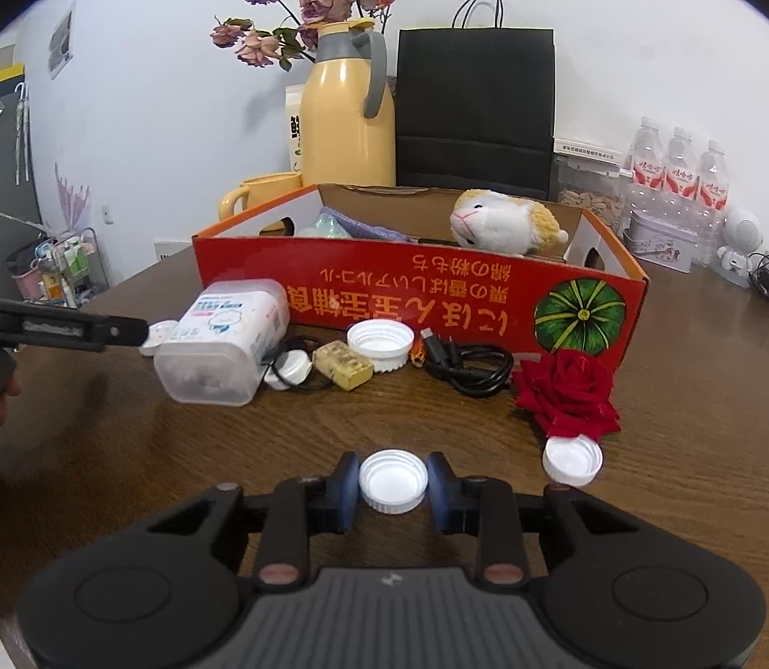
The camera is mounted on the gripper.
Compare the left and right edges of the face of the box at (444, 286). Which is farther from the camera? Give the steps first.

Normal (right, down, forward): x=-0.29, y=0.53, z=-0.80
Result: left

